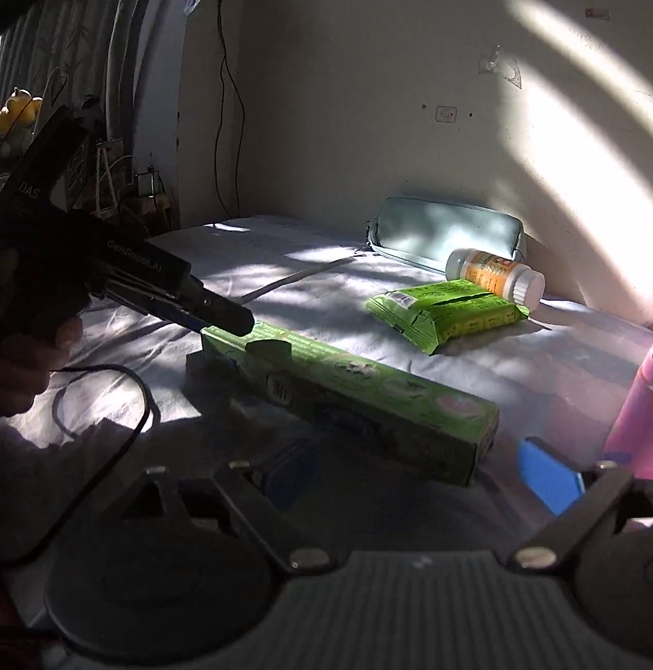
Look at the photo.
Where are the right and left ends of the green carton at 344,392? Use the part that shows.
490,448 and 202,329
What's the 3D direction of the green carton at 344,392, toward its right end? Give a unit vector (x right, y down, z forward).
[0.74, 0.24, -0.62]
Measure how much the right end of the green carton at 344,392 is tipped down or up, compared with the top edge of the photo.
down by 23 degrees
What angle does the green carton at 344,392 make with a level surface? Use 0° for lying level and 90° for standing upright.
4 degrees
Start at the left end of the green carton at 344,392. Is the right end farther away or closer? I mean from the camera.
closer
